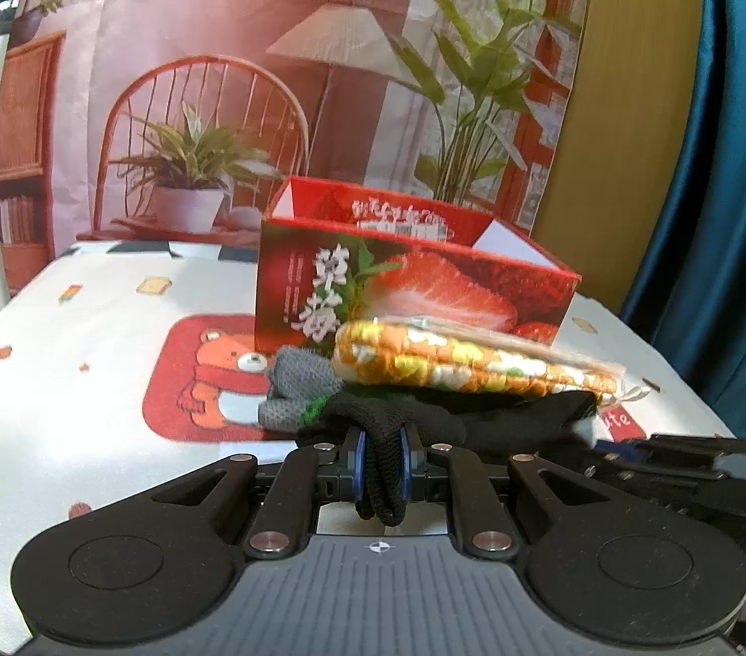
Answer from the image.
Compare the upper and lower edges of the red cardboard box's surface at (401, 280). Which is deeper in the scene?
The lower edge.

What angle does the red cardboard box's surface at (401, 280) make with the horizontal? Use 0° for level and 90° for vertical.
89 degrees.

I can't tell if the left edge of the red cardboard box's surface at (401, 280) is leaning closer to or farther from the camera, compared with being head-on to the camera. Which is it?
Closer to the camera.

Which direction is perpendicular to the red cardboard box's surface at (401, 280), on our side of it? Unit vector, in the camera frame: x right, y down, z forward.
x=0.11, y=0.51, z=-0.85

